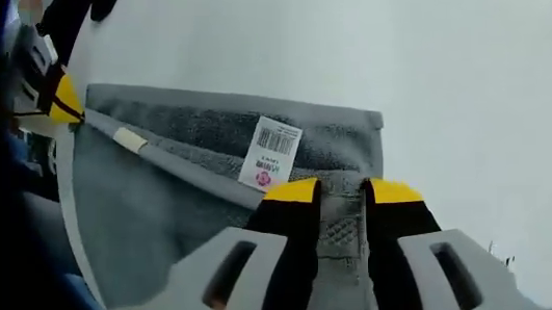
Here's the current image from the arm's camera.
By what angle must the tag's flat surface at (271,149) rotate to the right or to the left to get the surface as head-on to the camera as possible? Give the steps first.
Normal (right, down, forward): x=-0.13, y=-0.08, z=-0.99
Result: turn it right by 9°
